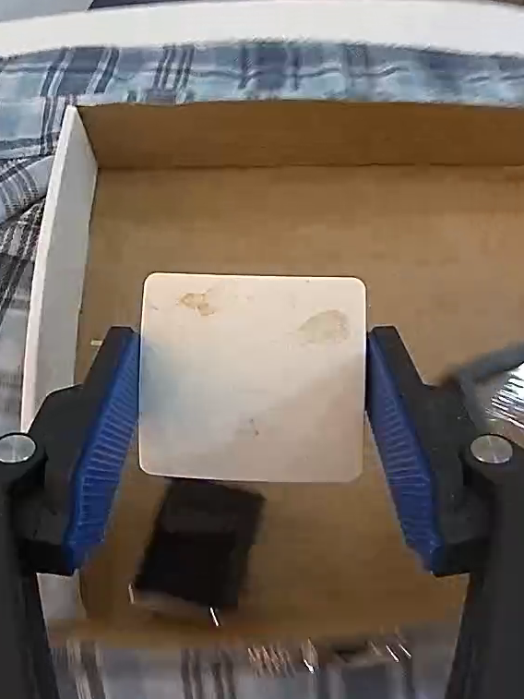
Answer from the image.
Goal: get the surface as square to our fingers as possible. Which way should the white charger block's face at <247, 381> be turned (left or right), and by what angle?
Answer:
Turn it right by 7 deg
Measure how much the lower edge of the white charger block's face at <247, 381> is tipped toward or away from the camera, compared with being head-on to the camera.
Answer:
Away from the camera by 5 deg
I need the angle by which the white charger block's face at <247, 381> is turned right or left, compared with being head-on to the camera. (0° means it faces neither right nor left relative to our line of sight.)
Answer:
Left by 6 deg
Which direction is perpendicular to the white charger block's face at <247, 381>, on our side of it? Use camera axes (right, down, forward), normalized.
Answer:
x=-0.07, y=0.03, z=-1.00
